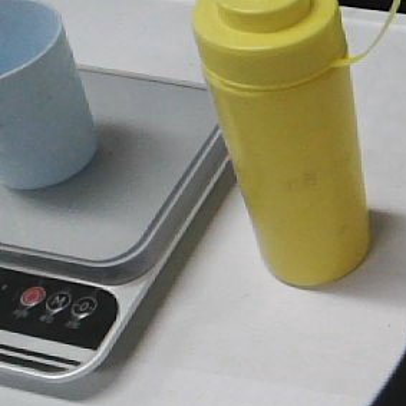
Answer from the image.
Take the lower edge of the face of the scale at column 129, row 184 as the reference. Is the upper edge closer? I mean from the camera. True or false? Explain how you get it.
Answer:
Normal (right, down, forward): [-0.22, -0.65, -0.73]
Result: false
